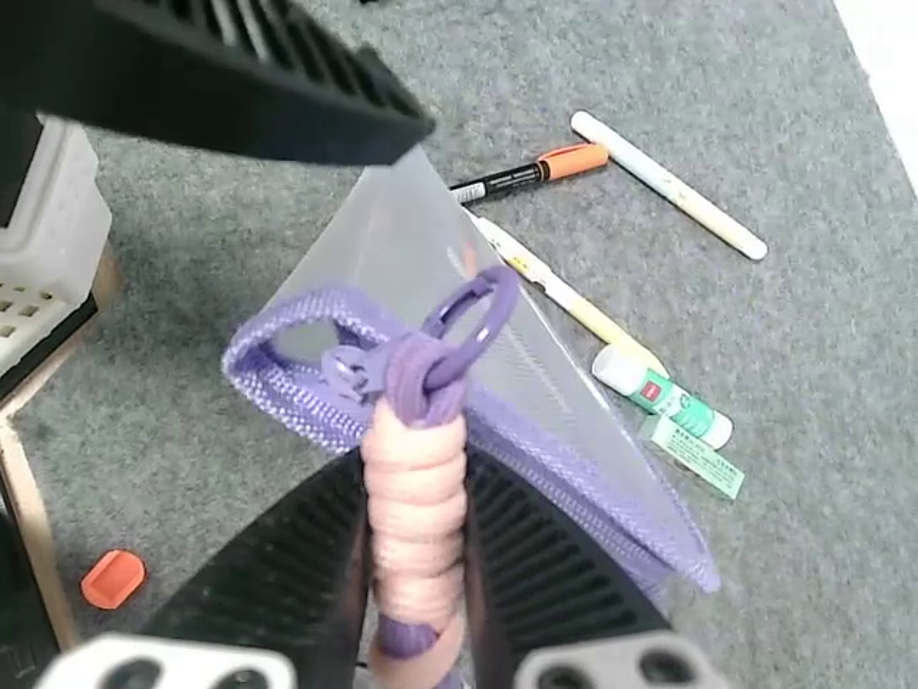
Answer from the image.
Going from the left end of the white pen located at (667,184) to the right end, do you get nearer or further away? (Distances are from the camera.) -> further away
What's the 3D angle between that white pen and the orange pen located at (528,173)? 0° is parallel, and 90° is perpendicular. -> 54 degrees
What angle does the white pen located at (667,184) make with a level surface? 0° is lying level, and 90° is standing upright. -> 0 degrees
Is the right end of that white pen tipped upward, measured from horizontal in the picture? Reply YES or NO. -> NO
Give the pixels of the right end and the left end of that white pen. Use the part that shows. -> (763,256) and (573,114)
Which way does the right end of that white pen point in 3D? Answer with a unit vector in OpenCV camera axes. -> (0.83, 0.53, 0.17)
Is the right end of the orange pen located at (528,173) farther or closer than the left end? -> farther
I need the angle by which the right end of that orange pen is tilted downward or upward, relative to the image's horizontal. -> up by 18 degrees
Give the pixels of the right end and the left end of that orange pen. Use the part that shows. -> (607,148) and (453,197)
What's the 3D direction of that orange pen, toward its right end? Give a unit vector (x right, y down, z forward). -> (0.87, -0.36, 0.33)
